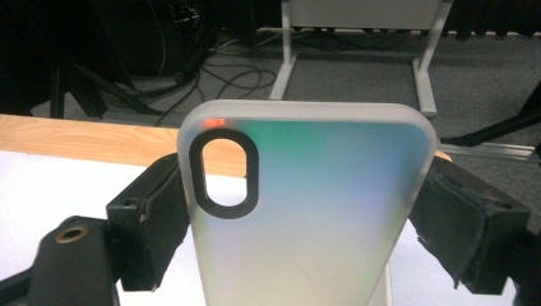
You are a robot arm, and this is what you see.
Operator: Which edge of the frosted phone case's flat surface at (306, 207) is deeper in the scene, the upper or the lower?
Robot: Lower.
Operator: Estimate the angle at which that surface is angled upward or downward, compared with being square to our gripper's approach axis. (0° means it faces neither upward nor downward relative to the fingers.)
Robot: 12° down.
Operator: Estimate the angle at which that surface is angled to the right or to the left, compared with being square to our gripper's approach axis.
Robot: 1° right.
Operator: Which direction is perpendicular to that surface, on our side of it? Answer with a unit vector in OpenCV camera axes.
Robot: x=0.02, y=0.49, z=-0.87
